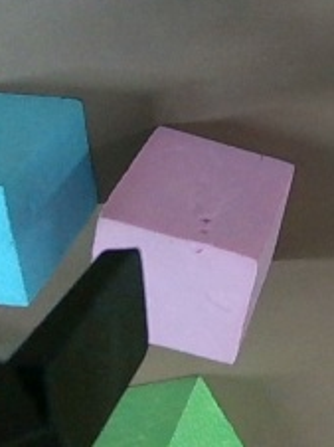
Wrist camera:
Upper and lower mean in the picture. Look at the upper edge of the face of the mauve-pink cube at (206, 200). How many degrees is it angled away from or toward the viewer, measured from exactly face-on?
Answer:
away from the viewer by 46 deg
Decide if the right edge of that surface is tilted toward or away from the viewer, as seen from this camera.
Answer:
away from the viewer
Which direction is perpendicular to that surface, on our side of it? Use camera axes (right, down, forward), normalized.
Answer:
[0.11, -0.70, -0.71]
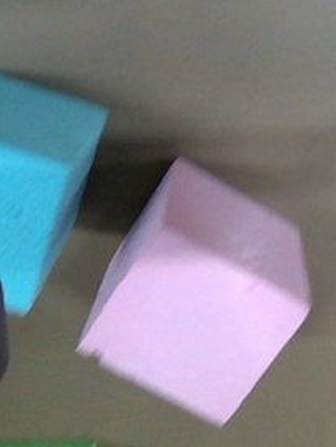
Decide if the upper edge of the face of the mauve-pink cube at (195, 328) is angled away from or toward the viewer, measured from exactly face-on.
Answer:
toward the viewer
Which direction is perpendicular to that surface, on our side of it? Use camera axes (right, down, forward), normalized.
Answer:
[-0.09, 0.47, -0.88]
